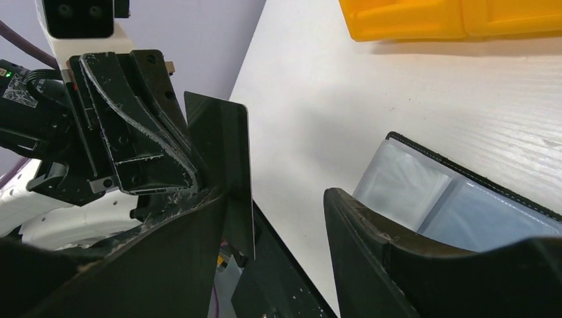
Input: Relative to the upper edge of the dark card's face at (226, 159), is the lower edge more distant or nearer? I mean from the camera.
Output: more distant
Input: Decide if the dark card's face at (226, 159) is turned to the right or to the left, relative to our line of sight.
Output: left
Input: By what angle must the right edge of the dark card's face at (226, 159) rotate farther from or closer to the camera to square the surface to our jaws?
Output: turn it 45° farther from the camera
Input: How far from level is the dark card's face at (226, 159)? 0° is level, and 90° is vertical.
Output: 32°
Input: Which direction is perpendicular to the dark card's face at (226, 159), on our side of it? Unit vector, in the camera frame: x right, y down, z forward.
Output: (-0.70, 0.28, -0.65)
